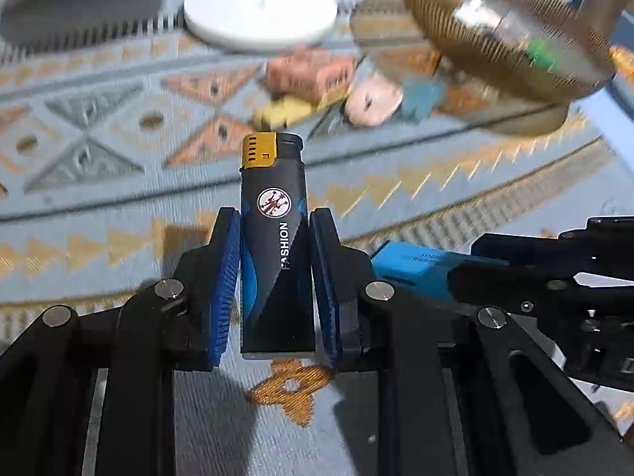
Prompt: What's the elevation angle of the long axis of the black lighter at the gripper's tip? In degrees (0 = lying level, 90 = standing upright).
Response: 10°

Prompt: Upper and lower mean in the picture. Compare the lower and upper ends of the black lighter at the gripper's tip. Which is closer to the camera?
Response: lower

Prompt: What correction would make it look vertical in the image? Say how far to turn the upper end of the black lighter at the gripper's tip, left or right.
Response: turn it 2° right

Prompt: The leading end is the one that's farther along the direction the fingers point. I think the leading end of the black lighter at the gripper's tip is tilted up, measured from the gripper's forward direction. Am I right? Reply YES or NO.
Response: YES

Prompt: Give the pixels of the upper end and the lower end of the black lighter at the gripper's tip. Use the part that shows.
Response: <271, 132> and <277, 357>

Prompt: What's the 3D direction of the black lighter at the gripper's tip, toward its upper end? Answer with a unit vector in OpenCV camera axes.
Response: x=-0.08, y=-0.95, z=0.29

